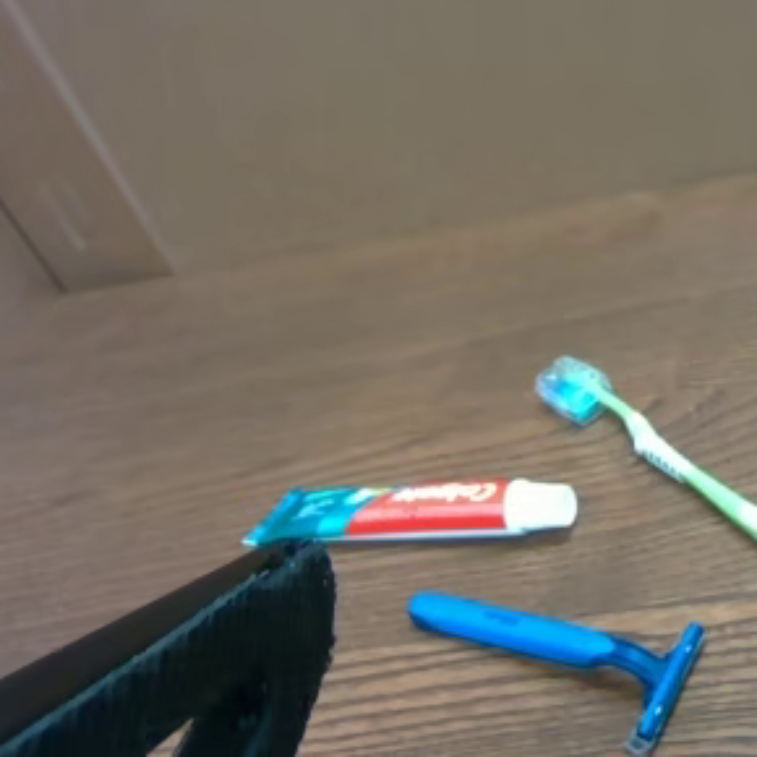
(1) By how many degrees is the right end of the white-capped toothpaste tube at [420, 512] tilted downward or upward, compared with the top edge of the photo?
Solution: Up by 2°
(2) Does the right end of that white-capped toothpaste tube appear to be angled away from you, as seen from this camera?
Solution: No
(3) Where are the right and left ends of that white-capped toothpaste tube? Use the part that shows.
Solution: [575, 506] and [245, 519]
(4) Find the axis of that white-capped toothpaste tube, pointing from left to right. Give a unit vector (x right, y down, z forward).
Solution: x=0.79, y=-0.06, z=-0.62
